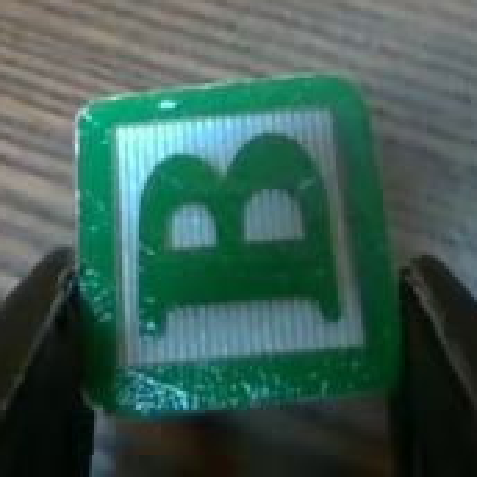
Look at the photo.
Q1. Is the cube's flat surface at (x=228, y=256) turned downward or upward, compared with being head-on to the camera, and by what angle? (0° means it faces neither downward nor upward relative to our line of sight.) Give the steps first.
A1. Normal (right, down, forward): (-0.07, -0.09, -0.99)
Result: Up by 4 degrees

